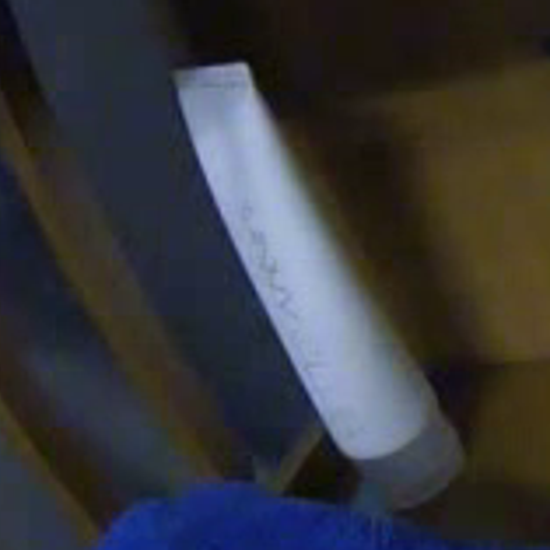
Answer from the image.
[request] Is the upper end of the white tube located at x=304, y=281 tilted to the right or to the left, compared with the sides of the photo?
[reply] Left.
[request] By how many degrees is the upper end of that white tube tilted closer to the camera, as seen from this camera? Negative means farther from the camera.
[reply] 20
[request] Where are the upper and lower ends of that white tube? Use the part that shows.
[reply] x=201, y=61 and x=433, y=494
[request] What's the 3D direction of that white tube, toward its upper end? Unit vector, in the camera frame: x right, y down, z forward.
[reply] (-0.46, -0.84, -0.30)
